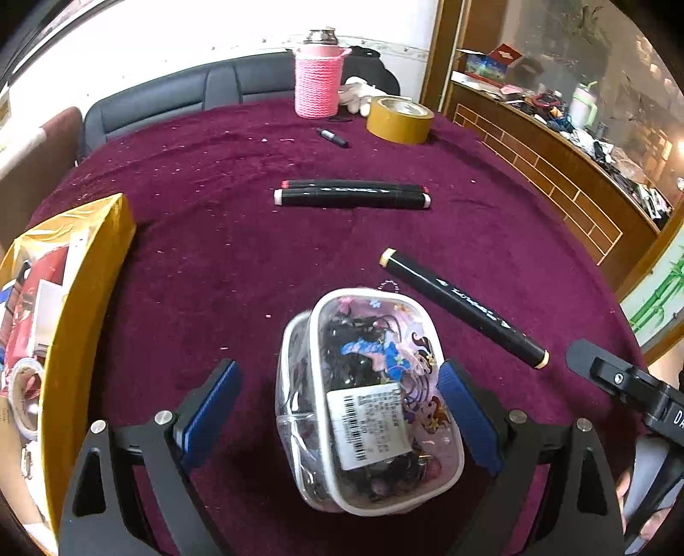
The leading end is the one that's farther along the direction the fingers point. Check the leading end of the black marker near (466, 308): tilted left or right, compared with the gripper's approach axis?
left

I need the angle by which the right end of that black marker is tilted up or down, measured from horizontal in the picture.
down by 34 degrees

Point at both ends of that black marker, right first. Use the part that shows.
(546, 365) and (381, 254)

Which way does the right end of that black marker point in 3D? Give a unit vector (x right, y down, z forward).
x=0.79, y=0.52, z=-0.33

